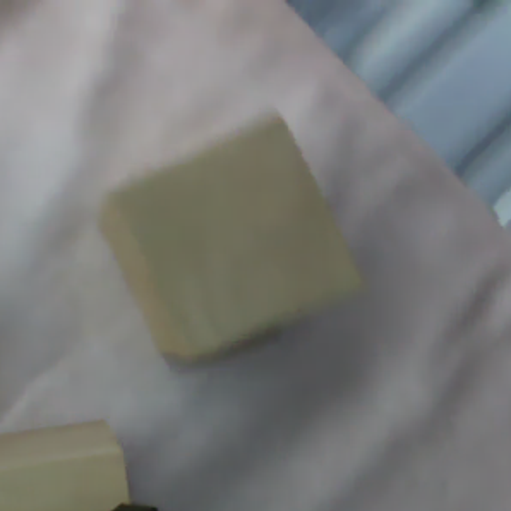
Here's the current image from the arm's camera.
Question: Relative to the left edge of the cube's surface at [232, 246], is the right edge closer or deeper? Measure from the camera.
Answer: Deeper.

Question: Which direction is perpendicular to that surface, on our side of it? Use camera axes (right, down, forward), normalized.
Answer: x=0.26, y=-0.07, z=-0.96

